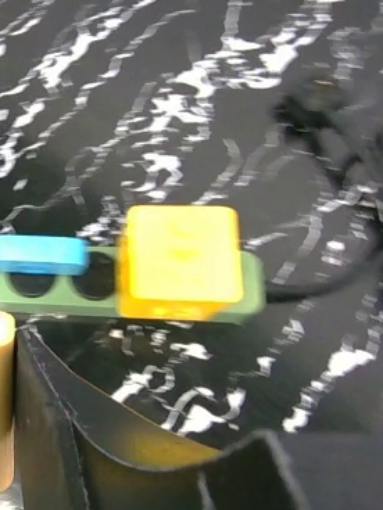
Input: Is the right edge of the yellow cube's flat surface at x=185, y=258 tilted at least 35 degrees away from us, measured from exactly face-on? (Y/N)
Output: N
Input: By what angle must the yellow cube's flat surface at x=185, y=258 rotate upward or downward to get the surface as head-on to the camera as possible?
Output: turn it 17 degrees down
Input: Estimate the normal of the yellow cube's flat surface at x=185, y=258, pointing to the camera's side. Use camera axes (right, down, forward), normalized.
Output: [0.27, -0.29, -0.92]
